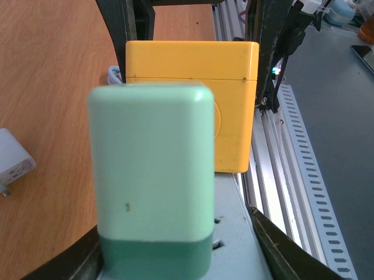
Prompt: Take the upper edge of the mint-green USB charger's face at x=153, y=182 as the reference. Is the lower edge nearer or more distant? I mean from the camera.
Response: More distant.

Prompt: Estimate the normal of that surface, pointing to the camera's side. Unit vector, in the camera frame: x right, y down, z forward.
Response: x=-0.03, y=0.20, z=-0.98

